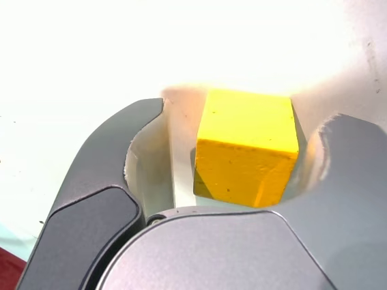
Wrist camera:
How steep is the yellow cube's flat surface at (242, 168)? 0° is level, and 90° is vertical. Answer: 4°.
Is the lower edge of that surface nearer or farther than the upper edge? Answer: Farther.
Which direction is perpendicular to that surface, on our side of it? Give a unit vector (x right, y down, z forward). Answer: x=-0.20, y=0.61, z=-0.77
